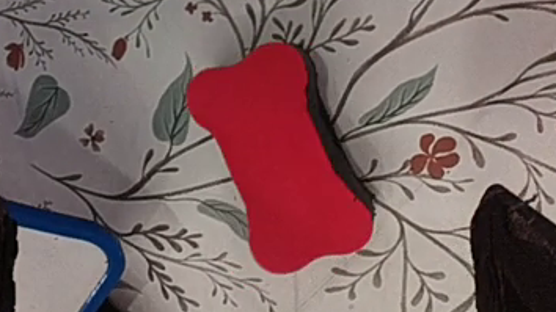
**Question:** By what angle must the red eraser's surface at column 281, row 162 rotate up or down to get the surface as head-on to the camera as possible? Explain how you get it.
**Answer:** Normal (right, down, forward): [-0.25, 0.24, -0.94]
Result: Turn it 15° up

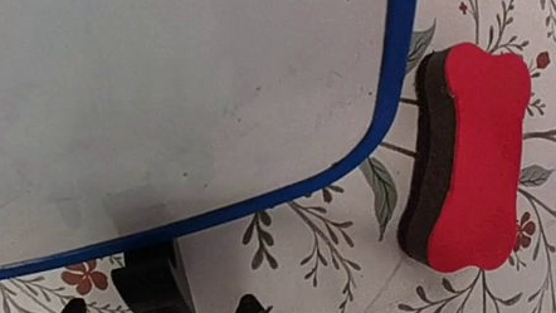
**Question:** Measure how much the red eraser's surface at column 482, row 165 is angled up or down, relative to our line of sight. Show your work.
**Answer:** Normal (right, down, forward): [0.24, 0.06, -0.97]
Result: 5° down

